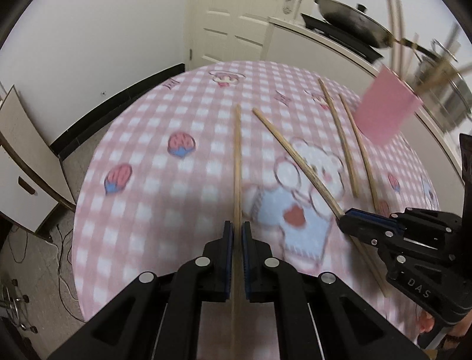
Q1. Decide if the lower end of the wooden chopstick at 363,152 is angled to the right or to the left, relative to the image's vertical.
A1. right

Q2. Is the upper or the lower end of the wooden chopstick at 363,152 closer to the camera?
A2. lower

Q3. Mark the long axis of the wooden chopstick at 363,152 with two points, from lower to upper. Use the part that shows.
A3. 377,214 and 339,93

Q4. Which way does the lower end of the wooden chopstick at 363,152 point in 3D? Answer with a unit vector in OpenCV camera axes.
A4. x=-0.17, y=0.84, z=-0.52

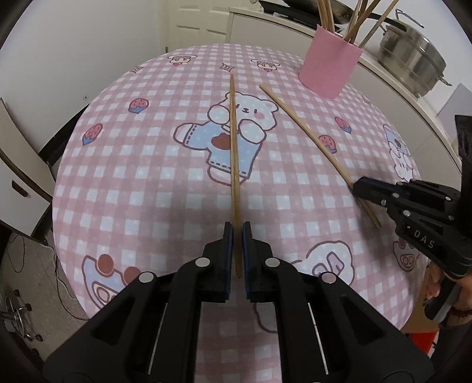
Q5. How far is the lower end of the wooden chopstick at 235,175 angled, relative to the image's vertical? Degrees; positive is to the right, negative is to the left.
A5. 2

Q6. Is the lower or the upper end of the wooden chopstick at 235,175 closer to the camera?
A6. lower

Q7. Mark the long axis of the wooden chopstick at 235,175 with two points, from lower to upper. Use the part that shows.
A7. 238,277 and 231,74

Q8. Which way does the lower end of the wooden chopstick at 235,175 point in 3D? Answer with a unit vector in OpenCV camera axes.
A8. x=0.03, y=0.90, z=-0.43

